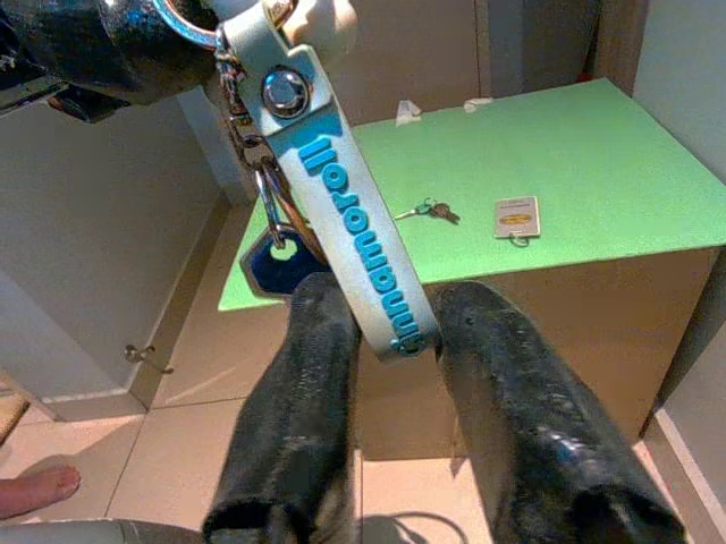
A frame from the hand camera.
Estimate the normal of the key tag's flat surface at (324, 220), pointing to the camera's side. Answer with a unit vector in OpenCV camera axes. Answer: x=0.14, y=0.14, z=-0.98
